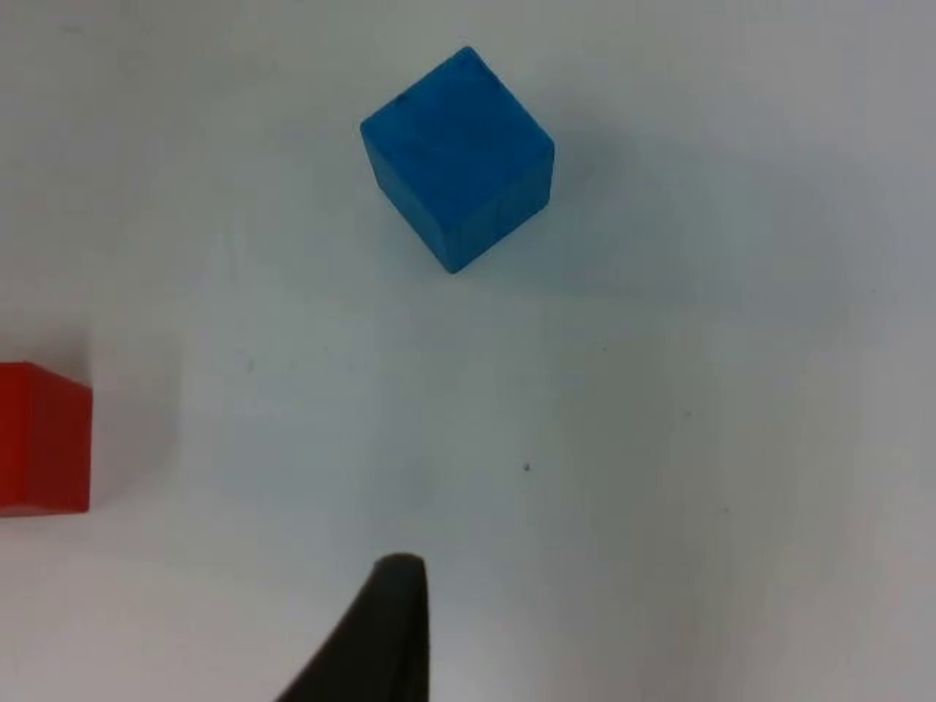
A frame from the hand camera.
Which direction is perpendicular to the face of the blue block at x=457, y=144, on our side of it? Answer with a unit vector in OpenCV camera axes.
(-0.03, -0.23, -0.97)

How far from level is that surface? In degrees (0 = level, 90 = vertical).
2 degrees

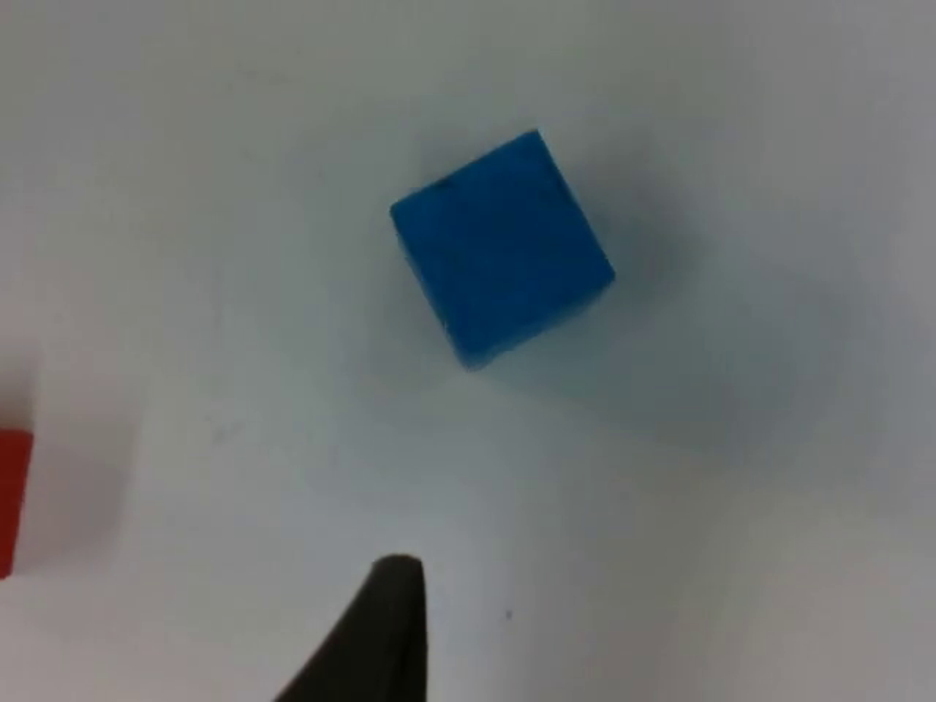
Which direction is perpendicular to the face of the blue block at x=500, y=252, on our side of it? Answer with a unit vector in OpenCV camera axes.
(0.01, -0.11, -0.99)

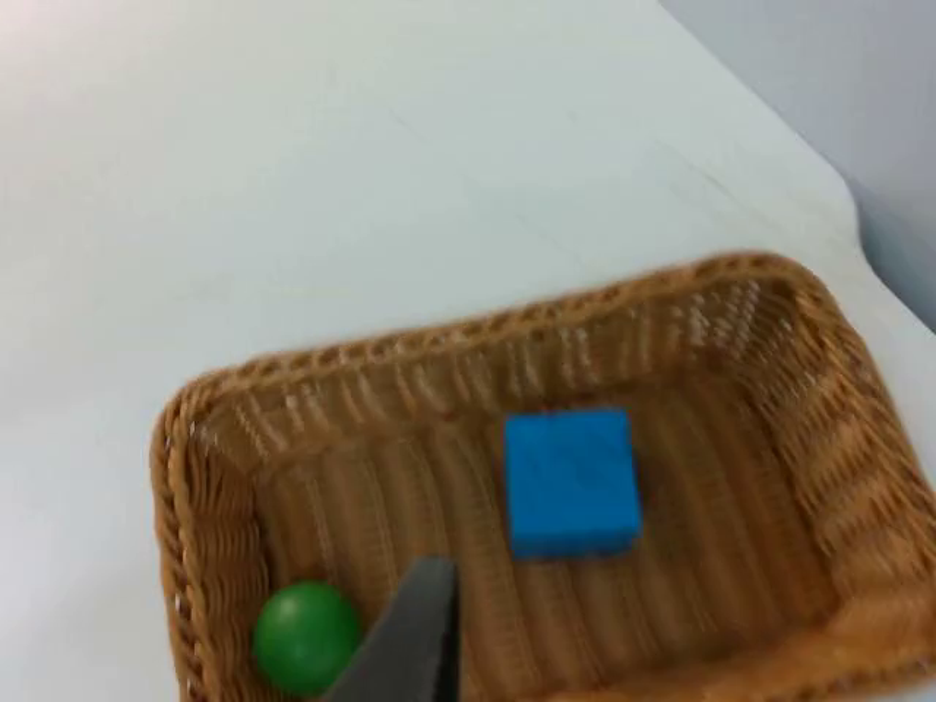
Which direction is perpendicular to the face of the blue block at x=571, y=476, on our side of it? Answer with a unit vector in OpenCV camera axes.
(-0.01, -0.33, -0.94)

